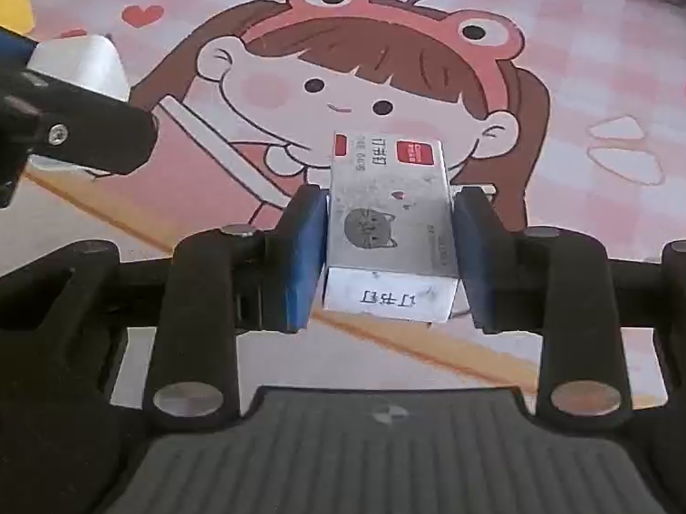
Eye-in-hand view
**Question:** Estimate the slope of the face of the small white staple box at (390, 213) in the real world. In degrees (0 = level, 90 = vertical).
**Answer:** 6°

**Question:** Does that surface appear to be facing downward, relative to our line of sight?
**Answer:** No

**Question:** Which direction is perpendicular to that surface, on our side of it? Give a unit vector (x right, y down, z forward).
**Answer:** (0.04, -0.66, -0.75)

